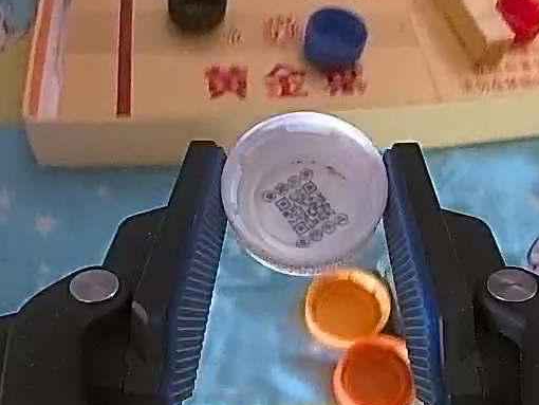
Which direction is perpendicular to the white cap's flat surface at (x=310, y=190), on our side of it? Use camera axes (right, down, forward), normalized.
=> [-0.09, -0.08, -0.99]
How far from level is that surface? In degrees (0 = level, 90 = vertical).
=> 28°
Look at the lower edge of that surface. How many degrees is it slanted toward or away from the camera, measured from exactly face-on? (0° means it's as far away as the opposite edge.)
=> toward the camera by 6°
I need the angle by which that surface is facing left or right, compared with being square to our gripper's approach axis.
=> left by 3°
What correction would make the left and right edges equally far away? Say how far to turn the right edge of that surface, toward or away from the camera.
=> turn it away from the camera by 1°
